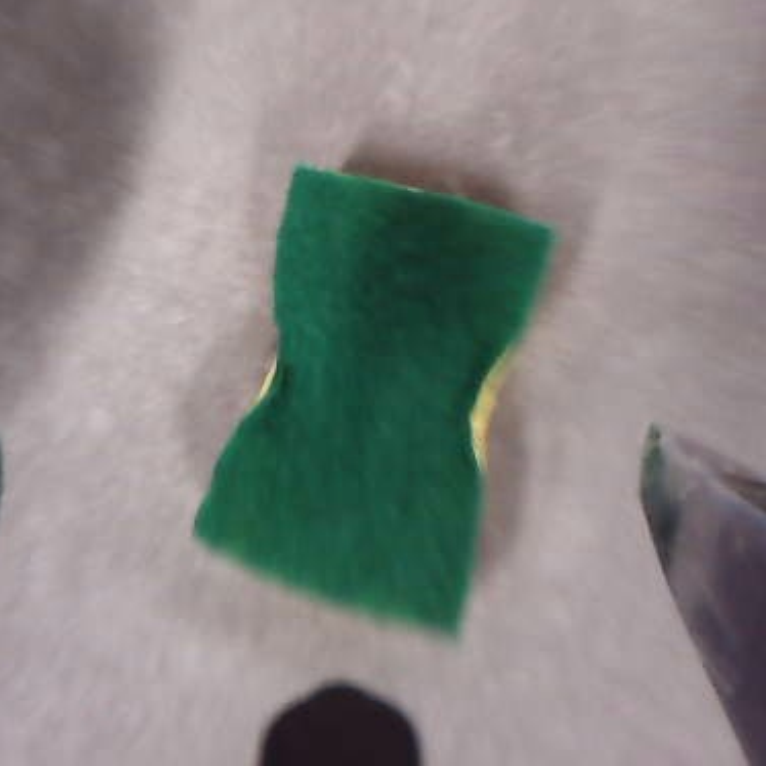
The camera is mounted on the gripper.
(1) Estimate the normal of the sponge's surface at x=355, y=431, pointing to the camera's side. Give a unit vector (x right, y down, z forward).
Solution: (-0.07, -0.01, -1.00)
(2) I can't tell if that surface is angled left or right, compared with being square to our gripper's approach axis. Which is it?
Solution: Left.
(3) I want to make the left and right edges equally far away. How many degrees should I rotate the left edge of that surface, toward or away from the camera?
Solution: Turn it toward the camera by 6°.
